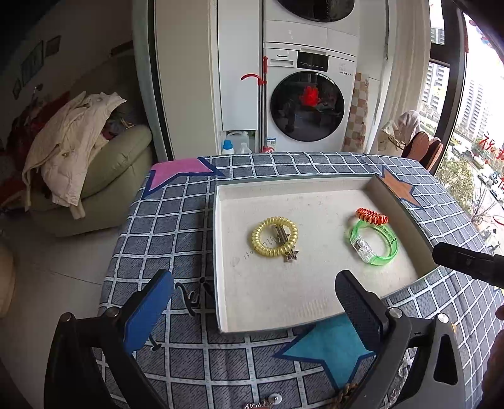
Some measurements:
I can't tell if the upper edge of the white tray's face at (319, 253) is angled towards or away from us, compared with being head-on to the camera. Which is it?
Away from us.
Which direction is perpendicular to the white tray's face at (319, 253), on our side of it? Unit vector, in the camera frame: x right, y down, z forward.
(-0.02, -0.74, -0.67)
